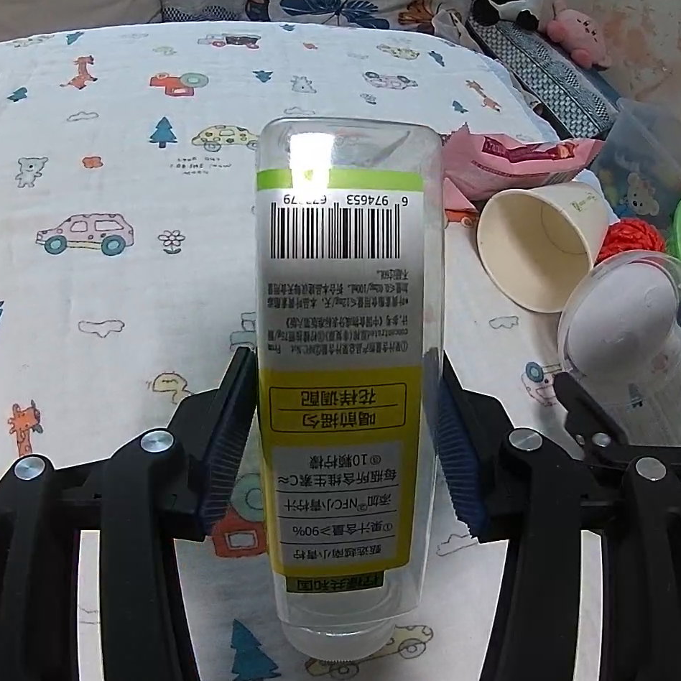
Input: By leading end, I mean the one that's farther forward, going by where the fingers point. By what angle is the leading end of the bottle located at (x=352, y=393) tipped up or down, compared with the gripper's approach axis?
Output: Up by 73 degrees.
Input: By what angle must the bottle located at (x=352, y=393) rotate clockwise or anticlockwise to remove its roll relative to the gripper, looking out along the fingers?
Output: 0 degrees.
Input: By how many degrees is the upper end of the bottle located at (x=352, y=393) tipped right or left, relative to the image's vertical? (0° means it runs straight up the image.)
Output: Right by 1 degree.
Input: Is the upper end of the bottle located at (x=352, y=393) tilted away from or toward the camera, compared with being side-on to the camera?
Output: Toward.
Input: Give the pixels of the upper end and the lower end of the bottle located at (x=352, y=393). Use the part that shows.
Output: (x=355, y=118) and (x=344, y=662)
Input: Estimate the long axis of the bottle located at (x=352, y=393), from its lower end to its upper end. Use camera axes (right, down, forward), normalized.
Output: [0.01, -0.98, -0.18]
